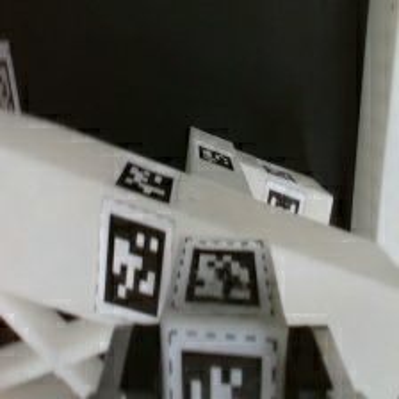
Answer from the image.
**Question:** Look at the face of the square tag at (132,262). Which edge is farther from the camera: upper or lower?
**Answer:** lower

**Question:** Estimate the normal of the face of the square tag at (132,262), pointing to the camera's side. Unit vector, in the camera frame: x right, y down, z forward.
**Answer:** (0.02, 0.29, -0.96)

